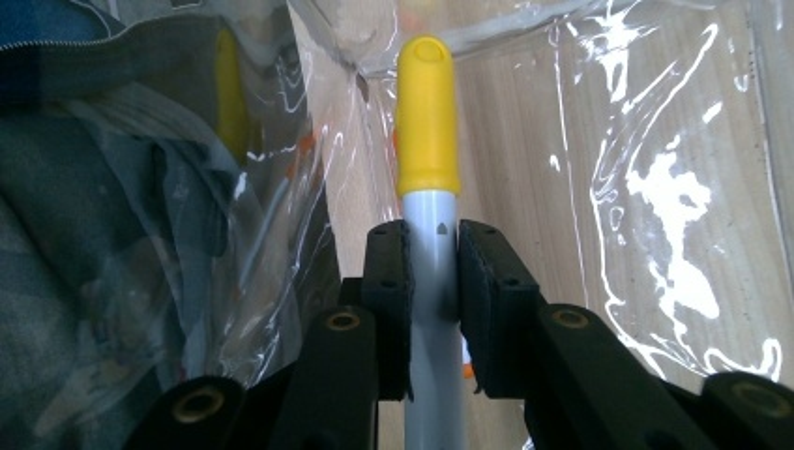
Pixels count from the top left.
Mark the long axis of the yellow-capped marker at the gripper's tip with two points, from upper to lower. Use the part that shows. (423, 36) and (432, 195)
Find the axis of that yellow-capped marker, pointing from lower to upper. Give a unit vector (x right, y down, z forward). x=-0.03, y=-0.98, z=0.19
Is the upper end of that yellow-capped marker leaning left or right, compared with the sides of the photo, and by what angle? 3 degrees left.
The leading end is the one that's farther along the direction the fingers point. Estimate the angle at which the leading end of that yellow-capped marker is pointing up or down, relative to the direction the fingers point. 61 degrees up.
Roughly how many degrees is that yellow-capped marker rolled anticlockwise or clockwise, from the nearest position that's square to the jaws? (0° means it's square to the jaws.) 2 degrees anticlockwise.
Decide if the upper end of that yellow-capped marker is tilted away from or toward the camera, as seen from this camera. Away.
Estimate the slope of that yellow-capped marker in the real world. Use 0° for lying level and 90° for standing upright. 14 degrees.
